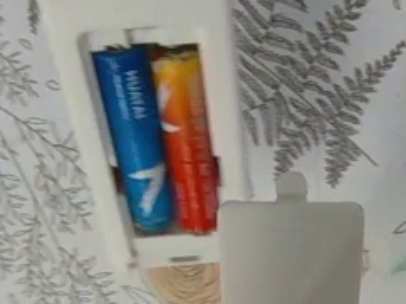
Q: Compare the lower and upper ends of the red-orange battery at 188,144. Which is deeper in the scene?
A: lower
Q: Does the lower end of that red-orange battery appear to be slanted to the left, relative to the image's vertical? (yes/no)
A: no
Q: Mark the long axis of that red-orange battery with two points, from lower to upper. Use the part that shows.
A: 201,233 and 174,49
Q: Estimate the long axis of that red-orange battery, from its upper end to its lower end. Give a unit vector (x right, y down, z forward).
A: x=0.11, y=0.89, z=0.45
